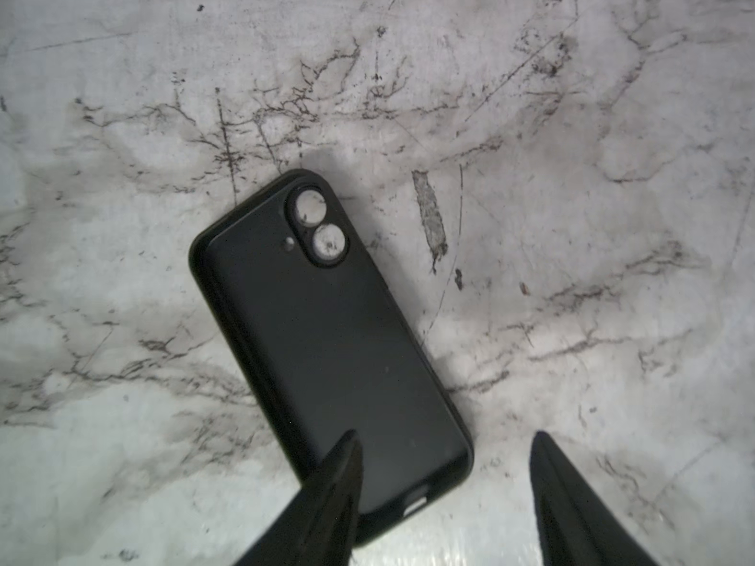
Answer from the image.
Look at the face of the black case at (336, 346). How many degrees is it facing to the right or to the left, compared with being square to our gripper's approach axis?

3° to the left.

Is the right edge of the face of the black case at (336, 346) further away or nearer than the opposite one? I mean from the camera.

Nearer.

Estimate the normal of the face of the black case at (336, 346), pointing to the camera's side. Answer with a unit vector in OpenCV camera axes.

(-0.25, 0.00, -0.97)

